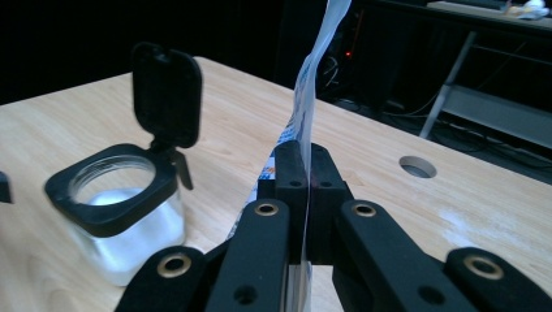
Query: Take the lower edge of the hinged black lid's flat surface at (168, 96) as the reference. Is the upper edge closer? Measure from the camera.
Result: yes
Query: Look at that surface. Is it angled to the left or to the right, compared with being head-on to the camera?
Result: left
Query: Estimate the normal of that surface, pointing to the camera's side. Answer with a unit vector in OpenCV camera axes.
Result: x=-0.48, y=0.33, z=-0.81
